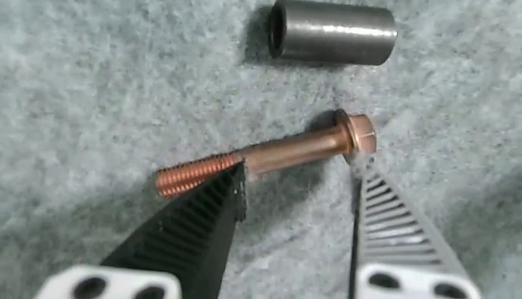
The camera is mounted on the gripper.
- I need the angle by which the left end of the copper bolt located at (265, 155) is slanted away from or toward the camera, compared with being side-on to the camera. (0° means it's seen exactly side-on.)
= 6° toward the camera.
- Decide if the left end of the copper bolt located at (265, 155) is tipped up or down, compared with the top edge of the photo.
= Down.
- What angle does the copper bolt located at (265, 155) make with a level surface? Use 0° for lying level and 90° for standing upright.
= 3°.
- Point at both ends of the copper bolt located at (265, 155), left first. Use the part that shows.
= (154, 180) and (374, 131)
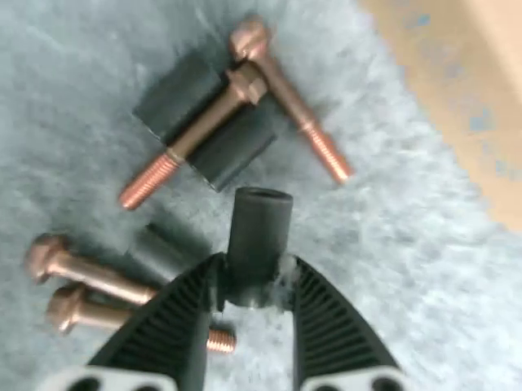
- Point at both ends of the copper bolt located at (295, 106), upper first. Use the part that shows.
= (239, 24) and (346, 180)
